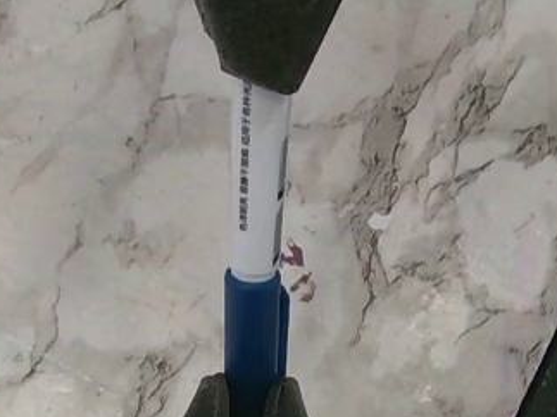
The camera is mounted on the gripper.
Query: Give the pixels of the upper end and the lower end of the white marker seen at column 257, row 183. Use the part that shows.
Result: column 261, row 81 and column 254, row 281
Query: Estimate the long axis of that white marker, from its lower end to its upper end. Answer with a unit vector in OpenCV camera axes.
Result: (0.05, -0.86, -0.51)
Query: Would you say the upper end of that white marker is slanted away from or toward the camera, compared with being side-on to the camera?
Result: Toward
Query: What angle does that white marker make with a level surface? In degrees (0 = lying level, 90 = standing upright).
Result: 49 degrees
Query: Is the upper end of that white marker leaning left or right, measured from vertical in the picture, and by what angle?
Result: 2 degrees right
